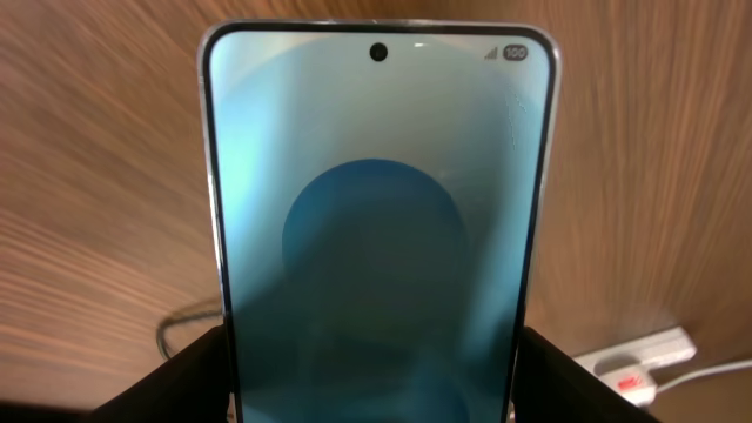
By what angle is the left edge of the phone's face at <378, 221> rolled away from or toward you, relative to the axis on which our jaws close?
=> away from me by 1°
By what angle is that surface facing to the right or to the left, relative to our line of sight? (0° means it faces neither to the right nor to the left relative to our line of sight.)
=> to the left by 1°
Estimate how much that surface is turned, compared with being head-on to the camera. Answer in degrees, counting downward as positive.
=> 22
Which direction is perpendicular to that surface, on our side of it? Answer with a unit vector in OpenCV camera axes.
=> [-0.02, 0.35, -0.94]
